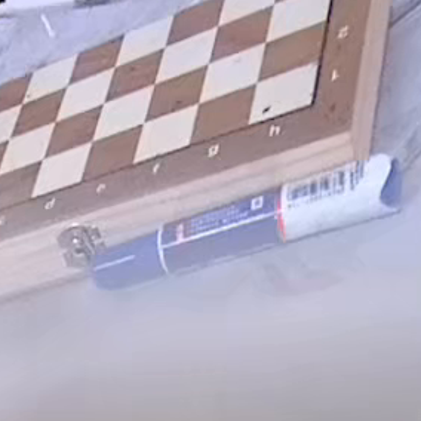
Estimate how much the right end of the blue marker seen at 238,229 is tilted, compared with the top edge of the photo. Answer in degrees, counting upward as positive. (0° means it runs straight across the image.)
18

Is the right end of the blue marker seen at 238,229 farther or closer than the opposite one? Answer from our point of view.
Closer

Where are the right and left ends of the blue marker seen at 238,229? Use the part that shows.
399,178 and 90,276

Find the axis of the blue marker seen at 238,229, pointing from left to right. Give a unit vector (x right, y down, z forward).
[0.91, -0.21, -0.35]

